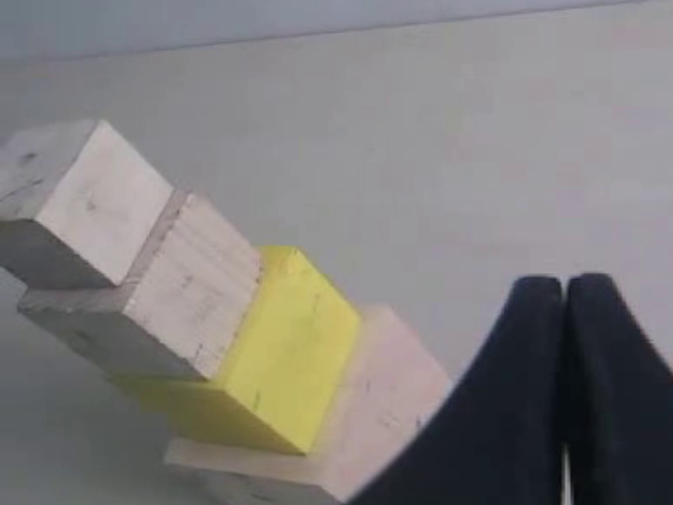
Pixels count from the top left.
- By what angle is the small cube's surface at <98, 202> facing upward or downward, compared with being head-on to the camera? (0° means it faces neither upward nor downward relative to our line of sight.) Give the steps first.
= Normal (right, down, forward): [0.82, -0.06, -0.56]
Result: Up by 6°.
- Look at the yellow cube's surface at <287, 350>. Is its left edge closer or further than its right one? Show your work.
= Normal (right, down, forward): [0.81, -0.01, -0.58]
Result: Closer.
